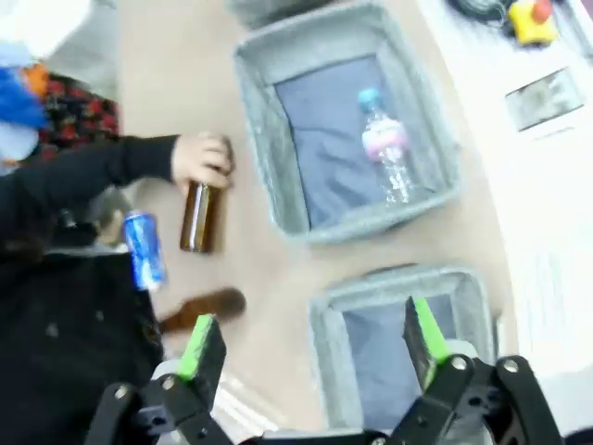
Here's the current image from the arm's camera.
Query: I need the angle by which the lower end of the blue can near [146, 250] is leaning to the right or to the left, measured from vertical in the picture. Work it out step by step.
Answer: Ends: lower [154, 290]; upper [139, 211]
Result: to the right by 11°
